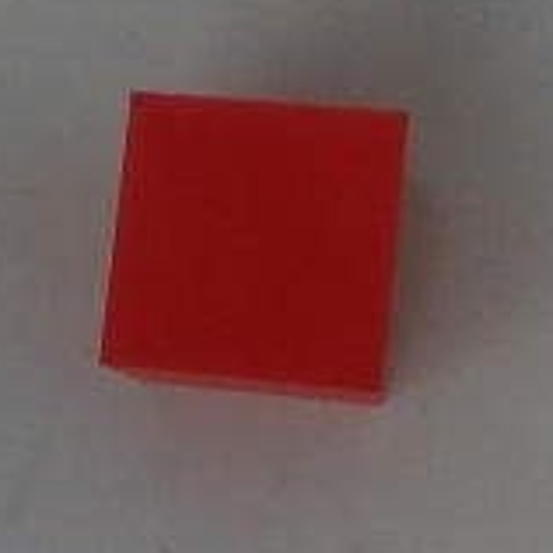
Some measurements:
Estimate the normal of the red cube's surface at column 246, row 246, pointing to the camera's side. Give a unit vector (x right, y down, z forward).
(0.00, -0.15, -0.99)
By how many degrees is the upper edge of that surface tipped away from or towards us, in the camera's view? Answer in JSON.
{"direction": "away", "degrees": 10}
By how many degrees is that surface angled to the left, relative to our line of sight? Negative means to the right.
1
